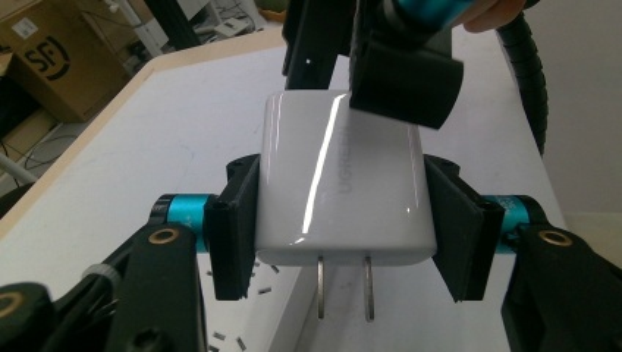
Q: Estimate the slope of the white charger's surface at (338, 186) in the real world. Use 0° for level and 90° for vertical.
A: 23 degrees
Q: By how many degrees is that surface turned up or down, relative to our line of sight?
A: up by 22 degrees
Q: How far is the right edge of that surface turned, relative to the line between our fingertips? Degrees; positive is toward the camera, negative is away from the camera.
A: 2
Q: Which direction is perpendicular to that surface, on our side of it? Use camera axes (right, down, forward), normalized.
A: x=-0.04, y=-0.41, z=-0.91
